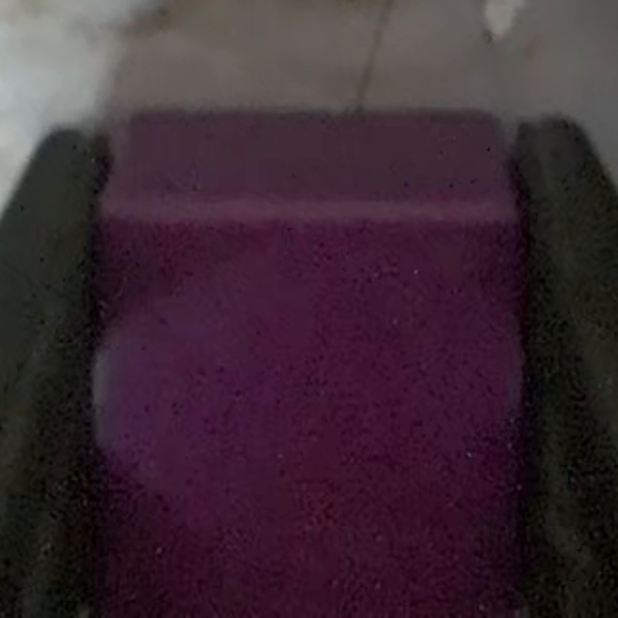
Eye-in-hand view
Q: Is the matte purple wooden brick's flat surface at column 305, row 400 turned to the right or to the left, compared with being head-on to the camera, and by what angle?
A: 1 degree to the left
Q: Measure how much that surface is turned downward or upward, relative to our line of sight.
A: 30 degrees downward
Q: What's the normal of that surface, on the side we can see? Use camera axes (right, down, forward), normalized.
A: [-0.02, 0.46, -0.89]
